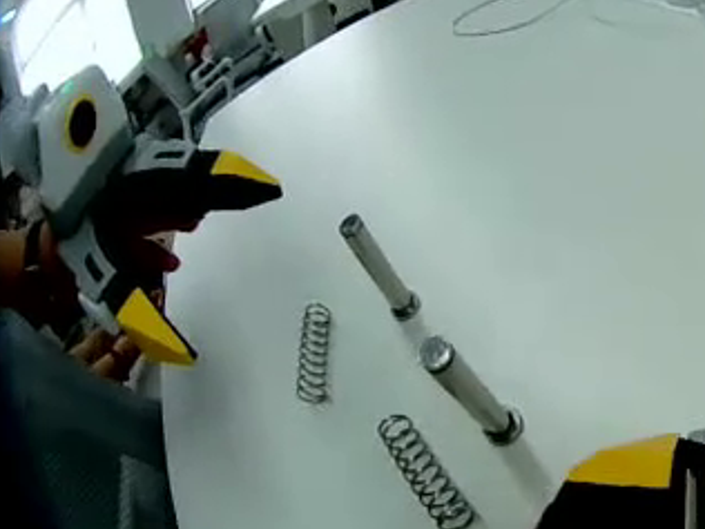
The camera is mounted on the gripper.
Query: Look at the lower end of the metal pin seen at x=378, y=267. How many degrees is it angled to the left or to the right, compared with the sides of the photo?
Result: Right by 34 degrees
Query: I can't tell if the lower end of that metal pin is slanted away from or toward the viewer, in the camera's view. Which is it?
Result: Away
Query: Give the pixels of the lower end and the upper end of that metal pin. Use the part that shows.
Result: x=413, y=314 and x=346, y=217
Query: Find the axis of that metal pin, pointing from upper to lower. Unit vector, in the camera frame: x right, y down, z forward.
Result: x=0.51, y=0.64, z=0.57
